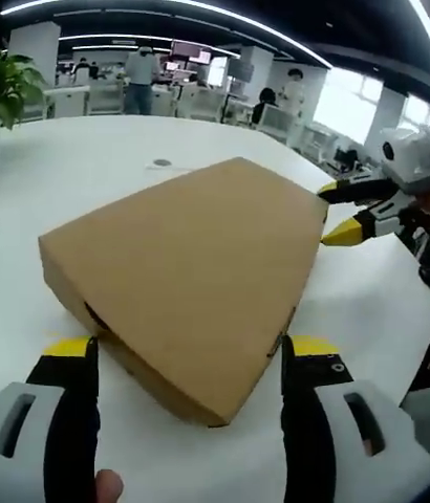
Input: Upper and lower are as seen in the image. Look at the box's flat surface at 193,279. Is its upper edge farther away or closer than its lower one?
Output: farther away
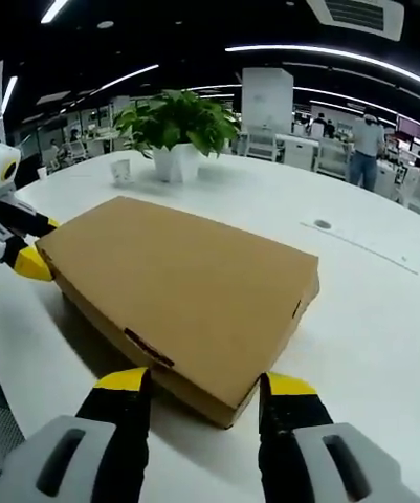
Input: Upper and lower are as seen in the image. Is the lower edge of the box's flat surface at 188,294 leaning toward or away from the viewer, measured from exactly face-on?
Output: toward
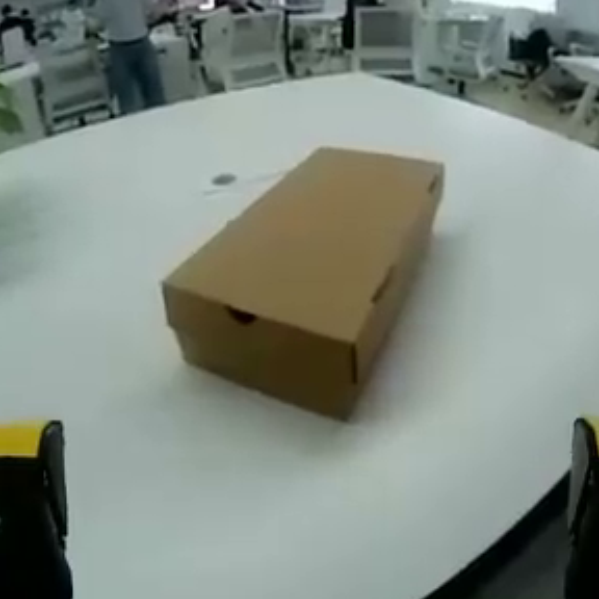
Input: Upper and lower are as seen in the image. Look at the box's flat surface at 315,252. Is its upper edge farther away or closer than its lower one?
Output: farther away
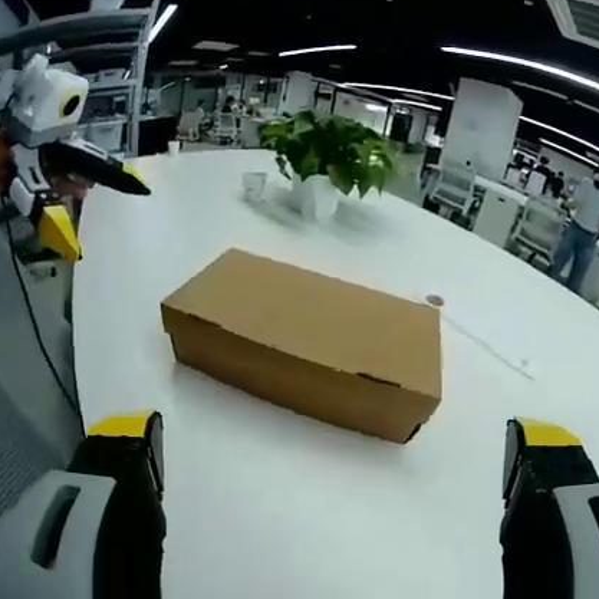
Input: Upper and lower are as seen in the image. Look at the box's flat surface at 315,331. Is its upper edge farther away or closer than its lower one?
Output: farther away
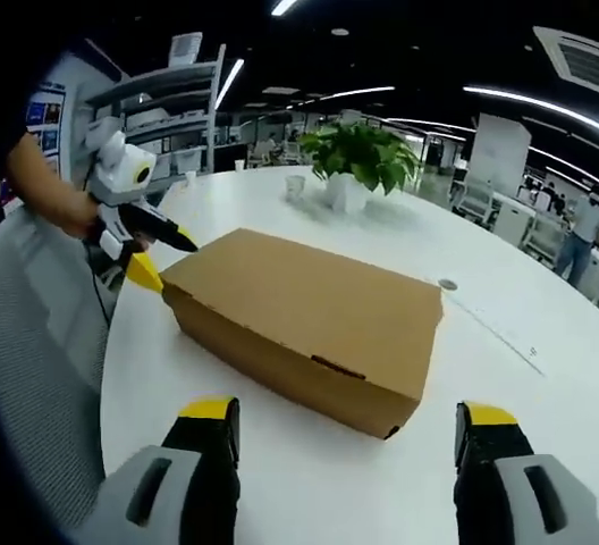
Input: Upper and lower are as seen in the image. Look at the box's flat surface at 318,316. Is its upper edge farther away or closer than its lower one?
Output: farther away
